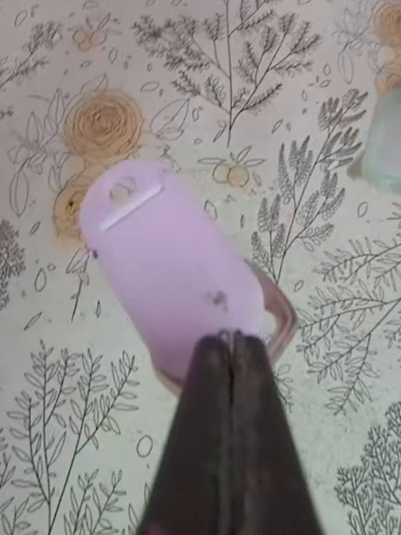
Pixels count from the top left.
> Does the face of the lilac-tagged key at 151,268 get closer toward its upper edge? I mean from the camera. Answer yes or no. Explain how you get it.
Normal (right, down, forward): (-0.23, -0.44, -0.87)
Result: No
